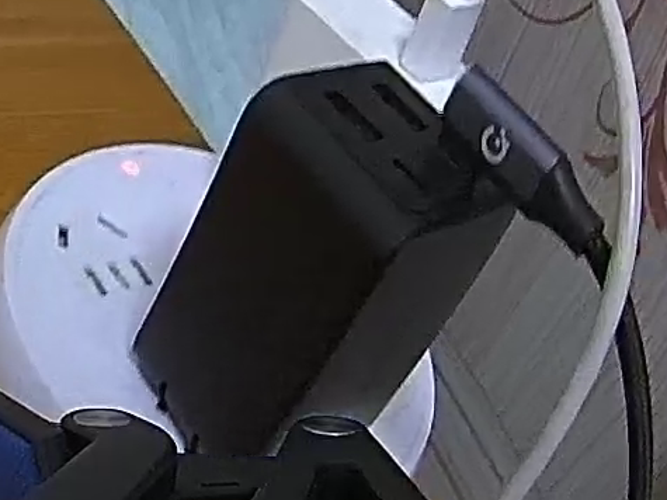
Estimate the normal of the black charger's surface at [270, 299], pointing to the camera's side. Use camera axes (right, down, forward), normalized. x=-0.63, y=0.20, z=-0.76
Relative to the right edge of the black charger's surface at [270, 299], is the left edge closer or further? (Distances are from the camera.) further
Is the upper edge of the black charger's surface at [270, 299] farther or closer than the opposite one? closer
